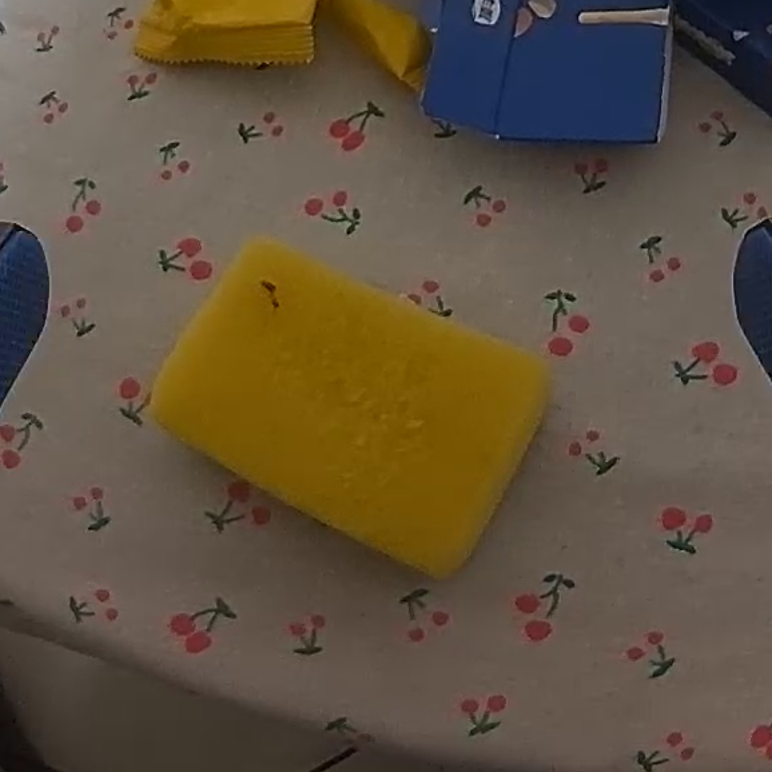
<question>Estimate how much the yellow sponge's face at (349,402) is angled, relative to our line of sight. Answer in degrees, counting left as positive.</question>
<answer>9</answer>
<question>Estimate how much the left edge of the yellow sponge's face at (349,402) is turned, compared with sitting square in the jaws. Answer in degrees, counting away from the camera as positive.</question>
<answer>6</answer>
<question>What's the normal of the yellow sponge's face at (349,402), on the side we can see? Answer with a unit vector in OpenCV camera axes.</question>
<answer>x=-0.12, y=-0.17, z=-0.98</answer>
